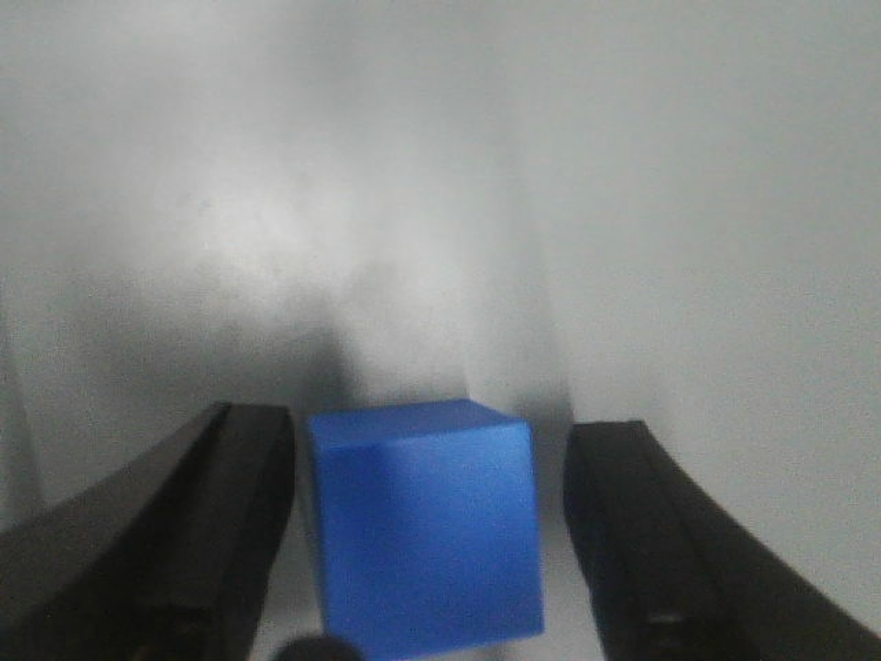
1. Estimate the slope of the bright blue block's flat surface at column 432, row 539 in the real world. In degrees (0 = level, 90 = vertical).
6 degrees
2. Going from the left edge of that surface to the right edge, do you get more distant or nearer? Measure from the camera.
more distant
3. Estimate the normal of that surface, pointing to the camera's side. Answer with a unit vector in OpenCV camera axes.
(0.24, -0.02, -0.97)
